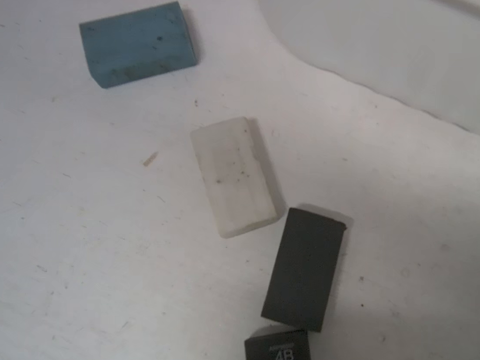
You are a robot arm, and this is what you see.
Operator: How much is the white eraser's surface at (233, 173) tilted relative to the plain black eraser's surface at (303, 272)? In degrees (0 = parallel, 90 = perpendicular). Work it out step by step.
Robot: Normal (right, down, forward): [-0.17, -0.37, -0.91]
Other normal: [-0.14, -0.36, -0.92]
Result: 2 deg
